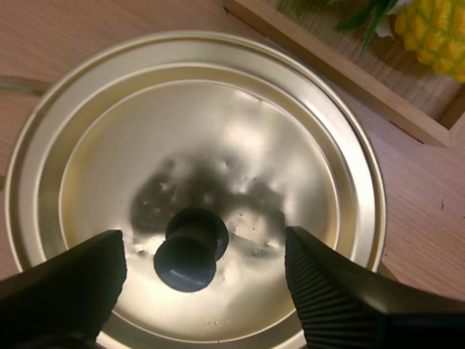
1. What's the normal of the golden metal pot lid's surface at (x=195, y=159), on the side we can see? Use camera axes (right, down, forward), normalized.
(-0.03, 0.24, -0.97)
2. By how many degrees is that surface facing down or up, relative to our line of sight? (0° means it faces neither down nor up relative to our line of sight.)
11 degrees down
